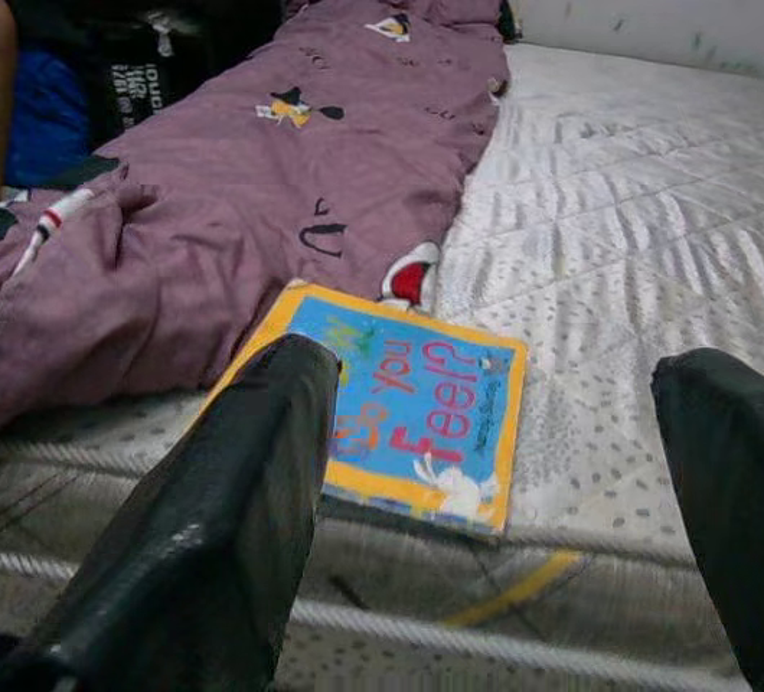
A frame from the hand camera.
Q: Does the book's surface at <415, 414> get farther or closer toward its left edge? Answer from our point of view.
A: closer
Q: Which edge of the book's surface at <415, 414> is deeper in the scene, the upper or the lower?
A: upper
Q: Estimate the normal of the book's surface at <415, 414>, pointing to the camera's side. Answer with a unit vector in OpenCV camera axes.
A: (0.09, -0.74, -0.66)
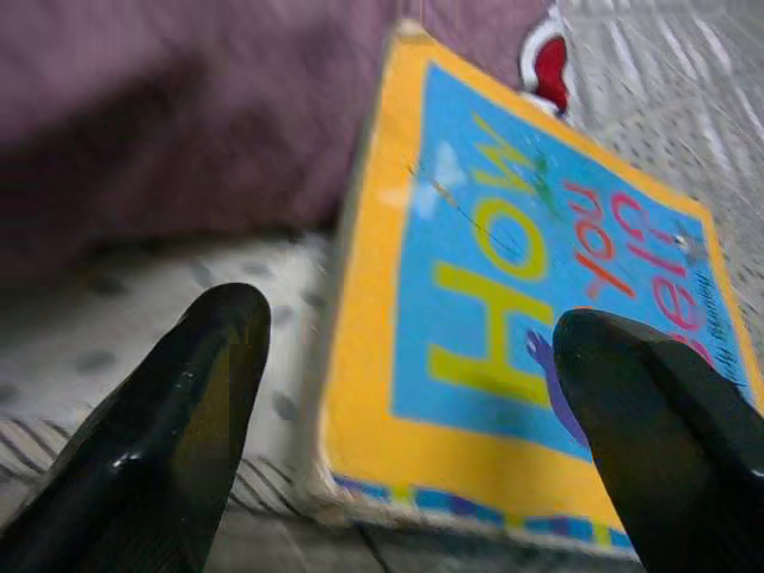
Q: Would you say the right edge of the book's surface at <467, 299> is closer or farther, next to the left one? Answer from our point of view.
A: farther
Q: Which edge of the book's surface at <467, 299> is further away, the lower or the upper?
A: upper
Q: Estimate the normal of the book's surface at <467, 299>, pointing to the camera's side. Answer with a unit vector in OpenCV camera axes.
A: (0.47, -0.41, -0.78)
